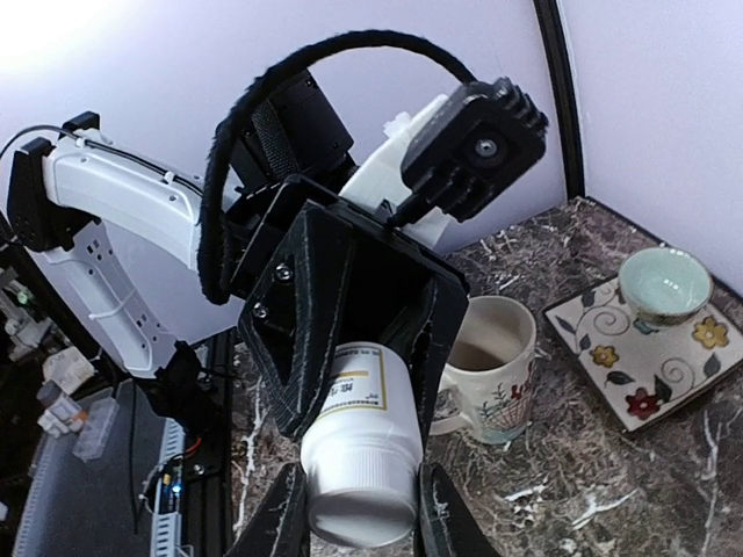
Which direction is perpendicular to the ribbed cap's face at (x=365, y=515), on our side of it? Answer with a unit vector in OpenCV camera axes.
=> x=0.01, y=0.26, z=-0.96
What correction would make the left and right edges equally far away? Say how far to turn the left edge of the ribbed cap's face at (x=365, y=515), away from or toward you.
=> turn it toward me by 1°
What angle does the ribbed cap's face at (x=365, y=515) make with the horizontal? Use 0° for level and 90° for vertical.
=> 70°
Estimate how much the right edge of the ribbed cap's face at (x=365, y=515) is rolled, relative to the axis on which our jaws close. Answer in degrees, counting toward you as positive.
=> 1
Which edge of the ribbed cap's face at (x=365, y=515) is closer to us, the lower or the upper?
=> upper
